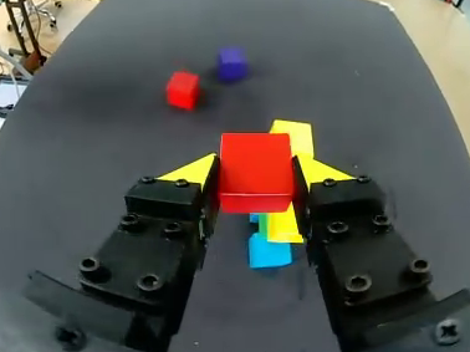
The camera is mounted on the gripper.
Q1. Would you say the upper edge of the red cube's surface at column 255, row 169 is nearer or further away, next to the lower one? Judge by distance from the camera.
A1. Further away

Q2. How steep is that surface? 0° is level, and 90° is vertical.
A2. 7 degrees

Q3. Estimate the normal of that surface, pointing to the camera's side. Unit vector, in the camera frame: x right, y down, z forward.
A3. x=-0.02, y=-0.43, z=-0.90

